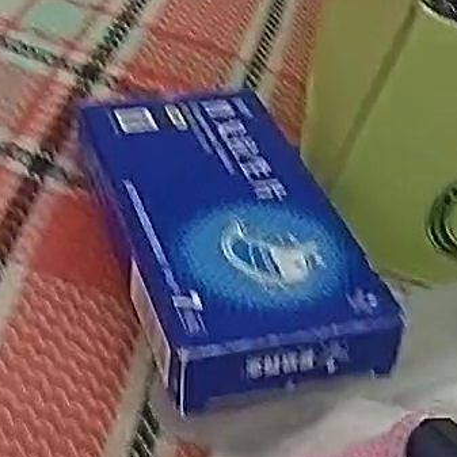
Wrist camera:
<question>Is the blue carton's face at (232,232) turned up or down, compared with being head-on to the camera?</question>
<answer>Up.</answer>
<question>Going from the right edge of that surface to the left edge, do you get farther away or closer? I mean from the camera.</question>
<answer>Closer.</answer>
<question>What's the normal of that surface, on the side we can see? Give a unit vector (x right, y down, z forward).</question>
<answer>x=0.11, y=-0.77, z=-0.63</answer>
